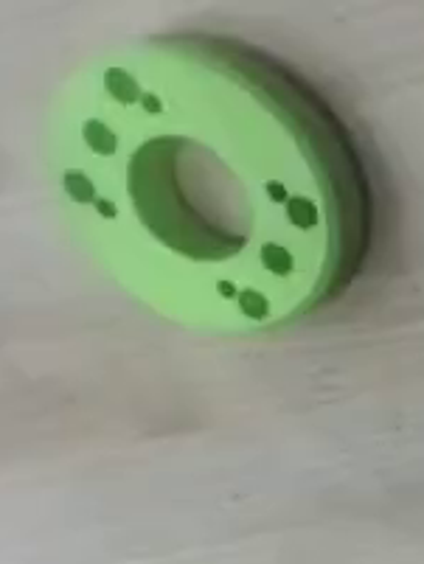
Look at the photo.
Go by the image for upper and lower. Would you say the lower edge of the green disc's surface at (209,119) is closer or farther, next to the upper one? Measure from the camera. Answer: farther
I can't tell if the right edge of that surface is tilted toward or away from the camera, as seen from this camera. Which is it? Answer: toward the camera
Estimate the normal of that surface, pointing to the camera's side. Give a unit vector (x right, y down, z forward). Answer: (-0.55, 0.32, -0.77)
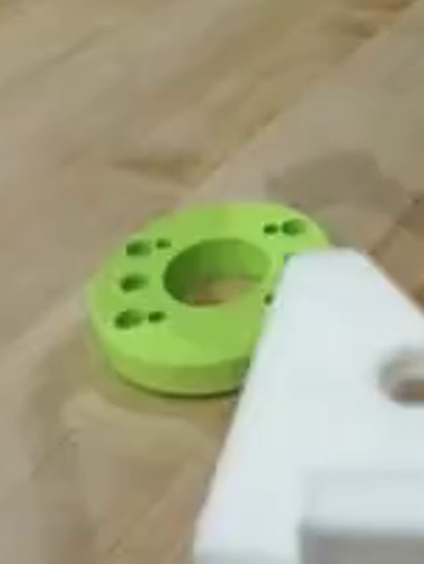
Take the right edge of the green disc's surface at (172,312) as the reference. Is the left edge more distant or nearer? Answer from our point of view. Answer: more distant
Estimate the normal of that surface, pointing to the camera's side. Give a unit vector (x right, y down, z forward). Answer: (-0.17, -0.73, -0.66)
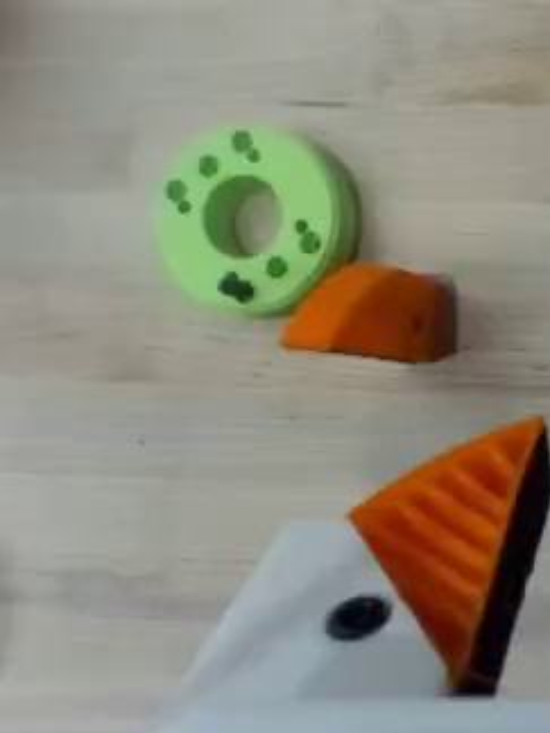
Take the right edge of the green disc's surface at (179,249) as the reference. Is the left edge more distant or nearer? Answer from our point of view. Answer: more distant
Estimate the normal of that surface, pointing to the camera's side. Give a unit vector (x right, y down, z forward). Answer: (-0.55, -0.04, -0.84)
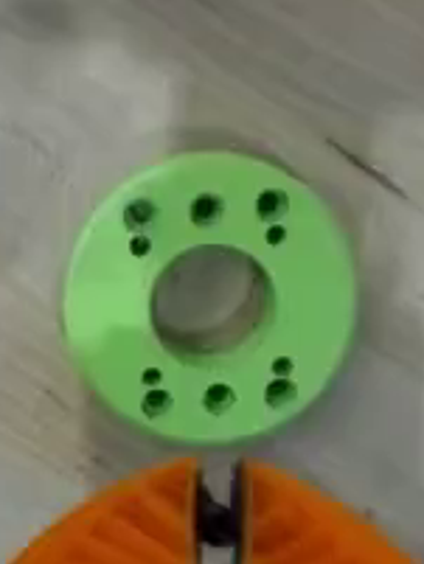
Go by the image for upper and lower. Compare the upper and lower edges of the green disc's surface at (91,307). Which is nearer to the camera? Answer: the upper edge
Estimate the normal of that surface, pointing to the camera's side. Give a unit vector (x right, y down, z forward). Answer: (0.07, 0.19, -0.98)
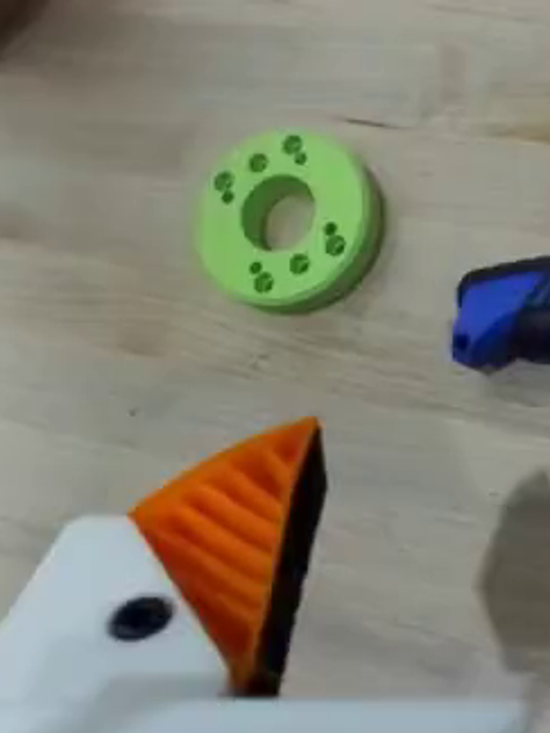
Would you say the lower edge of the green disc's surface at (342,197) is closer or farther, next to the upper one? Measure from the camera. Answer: closer
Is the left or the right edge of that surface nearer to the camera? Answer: the right edge
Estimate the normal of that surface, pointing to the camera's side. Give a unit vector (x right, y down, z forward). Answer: (-0.45, -0.19, -0.87)
